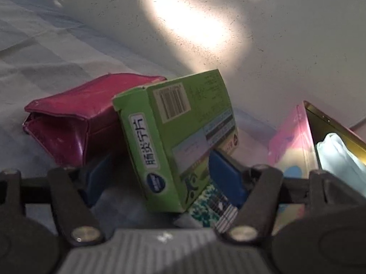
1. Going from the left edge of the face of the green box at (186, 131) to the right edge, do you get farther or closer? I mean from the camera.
Farther.
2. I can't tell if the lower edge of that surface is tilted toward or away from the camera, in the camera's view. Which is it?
Toward.
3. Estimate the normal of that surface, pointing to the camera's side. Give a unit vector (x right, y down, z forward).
x=0.85, y=-0.13, z=-0.51
